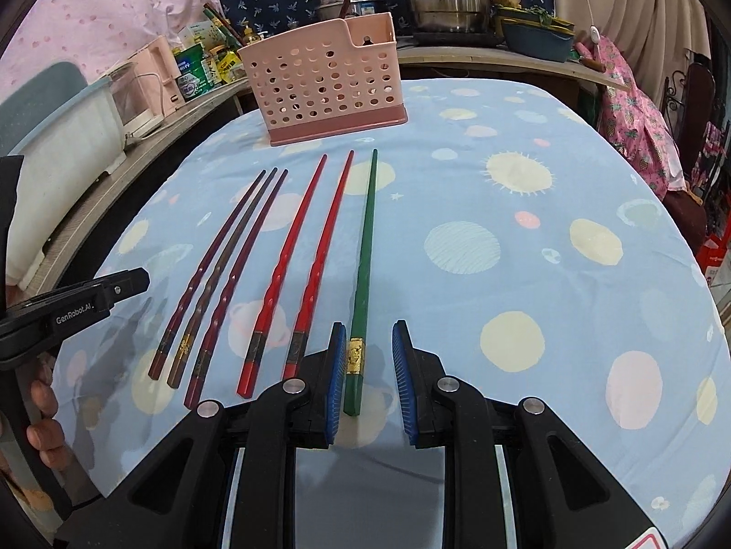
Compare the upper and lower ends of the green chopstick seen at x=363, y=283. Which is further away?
The upper end.
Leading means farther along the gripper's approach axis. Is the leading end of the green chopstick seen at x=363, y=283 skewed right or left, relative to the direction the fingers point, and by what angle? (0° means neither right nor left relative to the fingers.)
Right by 4 degrees.
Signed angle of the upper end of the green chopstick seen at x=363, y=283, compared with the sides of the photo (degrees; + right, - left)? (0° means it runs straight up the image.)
5
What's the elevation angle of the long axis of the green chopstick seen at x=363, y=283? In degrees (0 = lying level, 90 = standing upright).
0 degrees.
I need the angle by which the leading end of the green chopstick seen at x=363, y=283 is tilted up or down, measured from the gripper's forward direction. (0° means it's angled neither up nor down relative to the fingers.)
Up by 35 degrees.
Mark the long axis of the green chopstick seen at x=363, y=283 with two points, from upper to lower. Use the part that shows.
x=375, y=149 and x=351, y=416
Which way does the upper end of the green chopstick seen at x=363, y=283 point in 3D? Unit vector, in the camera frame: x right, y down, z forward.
(0.07, -0.79, 0.61)
